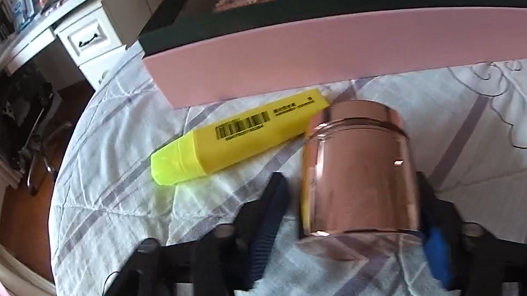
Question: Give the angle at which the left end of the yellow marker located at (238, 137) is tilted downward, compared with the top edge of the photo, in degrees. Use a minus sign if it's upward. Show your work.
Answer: Ends: left (152, 177); right (327, 98)
Result: 24

